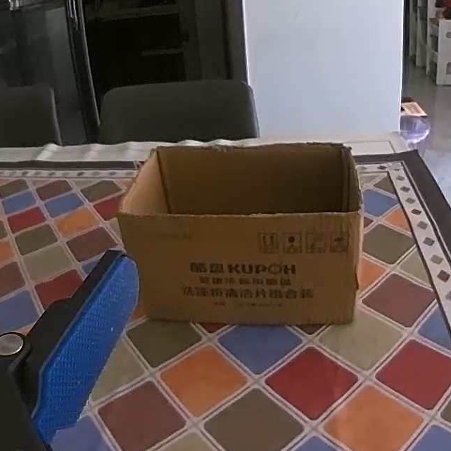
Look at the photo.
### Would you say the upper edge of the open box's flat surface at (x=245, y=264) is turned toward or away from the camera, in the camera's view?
toward the camera

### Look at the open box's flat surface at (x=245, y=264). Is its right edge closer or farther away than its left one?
closer

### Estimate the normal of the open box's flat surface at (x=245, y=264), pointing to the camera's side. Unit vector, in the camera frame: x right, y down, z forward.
x=-0.16, y=0.59, z=-0.79

